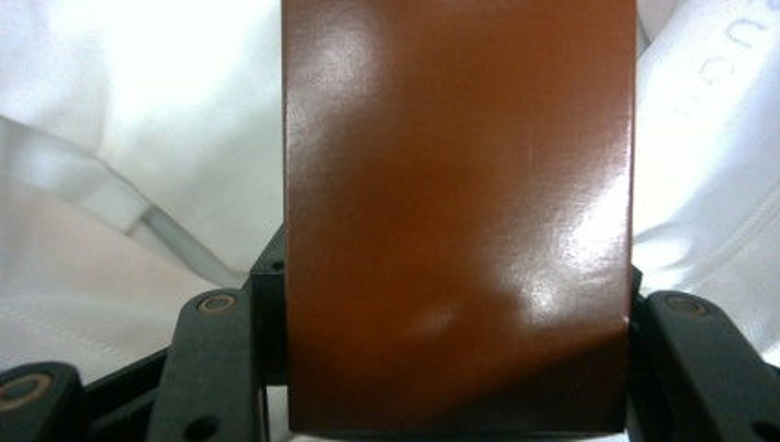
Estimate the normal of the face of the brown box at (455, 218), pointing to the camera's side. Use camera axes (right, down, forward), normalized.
[-0.05, 0.05, -1.00]

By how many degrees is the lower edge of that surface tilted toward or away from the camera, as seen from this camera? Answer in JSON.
{"direction": "away", "degrees": 2}

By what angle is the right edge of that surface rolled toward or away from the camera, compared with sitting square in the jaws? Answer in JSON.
{"direction": "toward", "degrees": 3}

